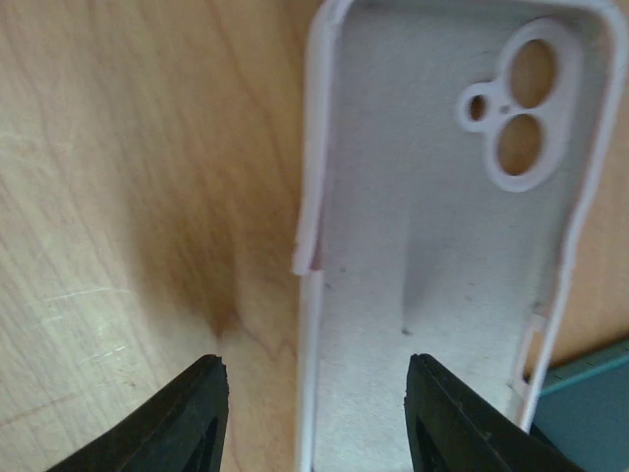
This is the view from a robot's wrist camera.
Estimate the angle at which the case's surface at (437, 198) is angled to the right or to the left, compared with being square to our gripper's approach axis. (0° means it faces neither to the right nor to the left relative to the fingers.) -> 15° to the right
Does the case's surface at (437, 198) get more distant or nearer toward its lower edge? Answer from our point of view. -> more distant
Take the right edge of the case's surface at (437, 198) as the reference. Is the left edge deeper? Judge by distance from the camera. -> no
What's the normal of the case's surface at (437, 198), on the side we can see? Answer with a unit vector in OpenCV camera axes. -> [0.26, 0.35, -0.90]
